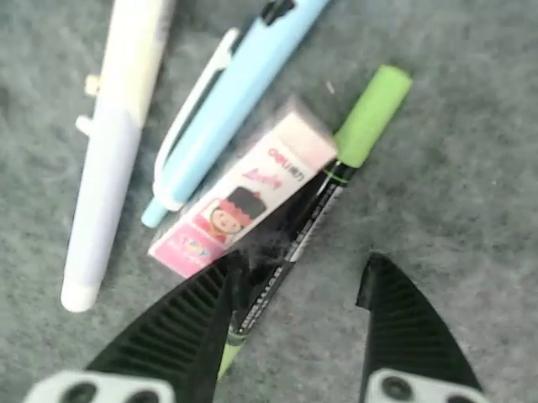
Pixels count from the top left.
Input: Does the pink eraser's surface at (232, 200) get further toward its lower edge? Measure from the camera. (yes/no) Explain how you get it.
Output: Normal (right, down, forward): x=-0.05, y=0.55, z=-0.83
Result: yes
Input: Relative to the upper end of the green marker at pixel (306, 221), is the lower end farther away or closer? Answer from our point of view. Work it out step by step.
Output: Ends: lower (216, 374); upper (398, 69)
Axis, upper to lower (right, down, forward): x=-0.43, y=0.81, z=0.41
Result: farther away
